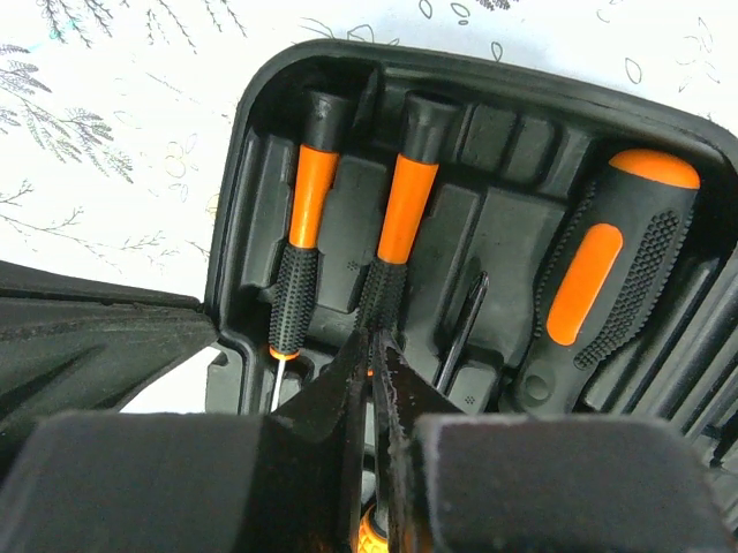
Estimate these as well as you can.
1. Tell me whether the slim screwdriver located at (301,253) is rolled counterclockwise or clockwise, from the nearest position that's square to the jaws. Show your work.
Ends: upper (329,93); lower (274,410)
Axis, lower to upper (right, down, forward): [0.22, -0.87, -0.45]
Fingers: [0.01, -0.76, 0.65]
Result: clockwise
